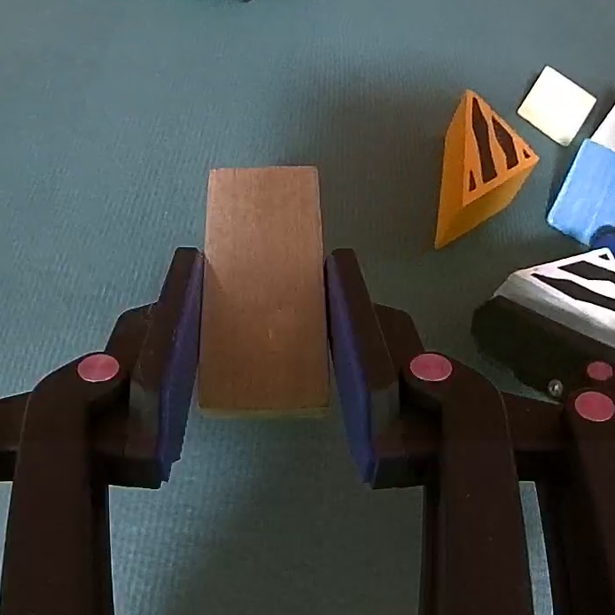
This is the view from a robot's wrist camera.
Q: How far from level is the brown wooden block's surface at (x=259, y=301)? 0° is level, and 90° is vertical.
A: 9 deg
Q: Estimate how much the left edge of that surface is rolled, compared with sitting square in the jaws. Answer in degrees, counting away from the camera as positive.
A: 3
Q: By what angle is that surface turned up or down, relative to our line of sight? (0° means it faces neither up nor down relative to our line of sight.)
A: up by 18 deg
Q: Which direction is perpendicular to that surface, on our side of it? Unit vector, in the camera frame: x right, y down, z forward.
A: (0.03, -0.30, -0.95)
